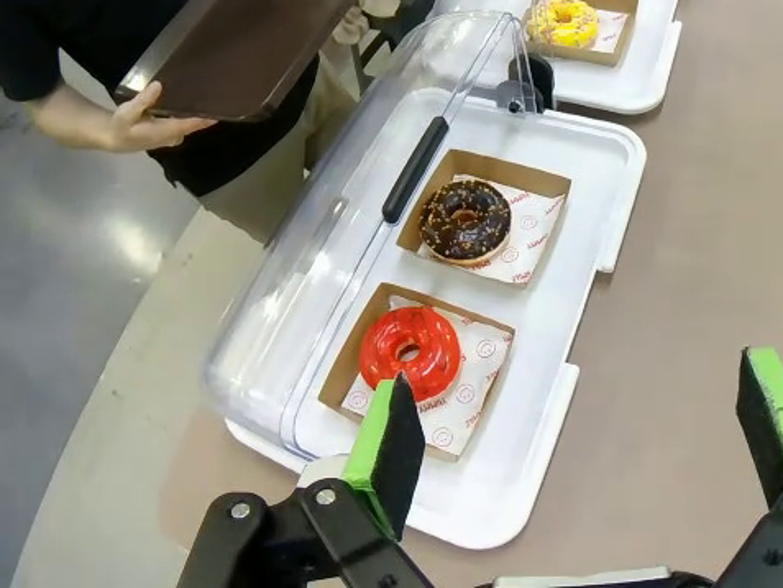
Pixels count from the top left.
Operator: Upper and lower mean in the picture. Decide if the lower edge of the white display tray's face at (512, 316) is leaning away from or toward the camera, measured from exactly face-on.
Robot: Toward the camera.
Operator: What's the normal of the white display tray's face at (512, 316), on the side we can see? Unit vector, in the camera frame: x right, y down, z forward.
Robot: [-0.24, -0.43, -0.87]
